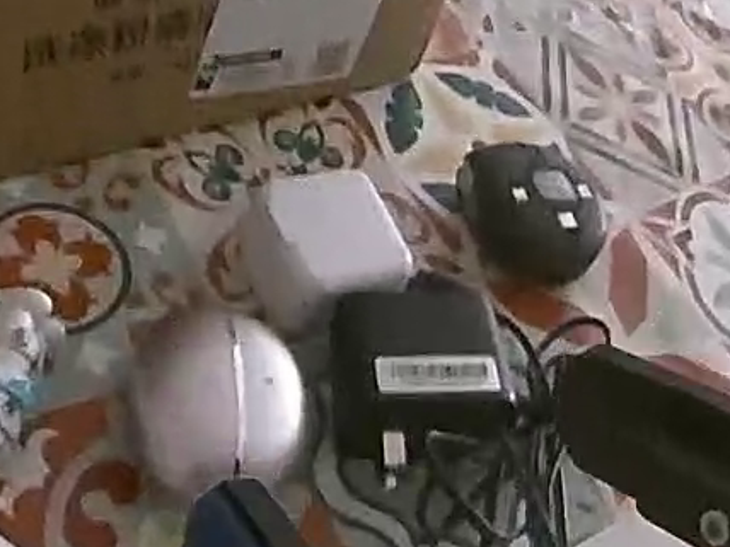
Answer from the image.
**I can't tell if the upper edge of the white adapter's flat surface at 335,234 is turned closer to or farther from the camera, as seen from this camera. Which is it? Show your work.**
Normal (right, down, forward): x=0.36, y=-0.59, z=-0.73
Result: farther from the camera

